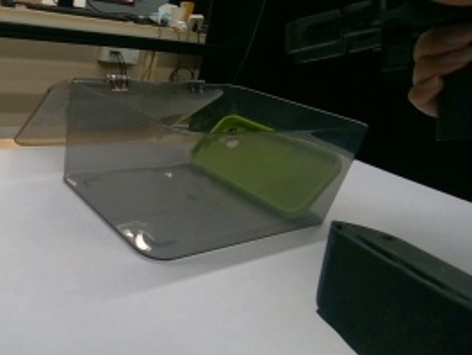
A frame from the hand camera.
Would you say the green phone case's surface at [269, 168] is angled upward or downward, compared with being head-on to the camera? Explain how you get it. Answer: Normal (right, down, forward): (0.70, 0.41, -0.58)
Result: Downward
